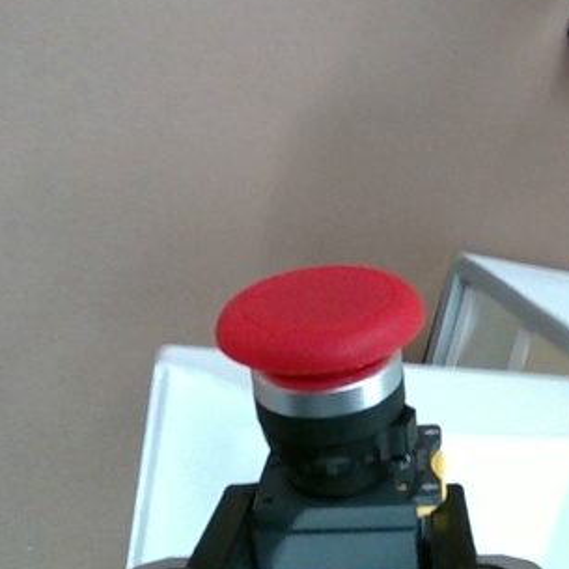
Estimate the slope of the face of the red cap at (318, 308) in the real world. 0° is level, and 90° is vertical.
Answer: 85°
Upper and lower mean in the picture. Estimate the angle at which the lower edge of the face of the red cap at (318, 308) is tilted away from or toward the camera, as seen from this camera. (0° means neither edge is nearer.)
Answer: 61° toward the camera
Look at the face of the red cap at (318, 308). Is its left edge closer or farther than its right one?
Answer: farther
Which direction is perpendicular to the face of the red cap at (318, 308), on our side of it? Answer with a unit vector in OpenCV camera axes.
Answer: x=-0.12, y=-0.88, z=-0.45
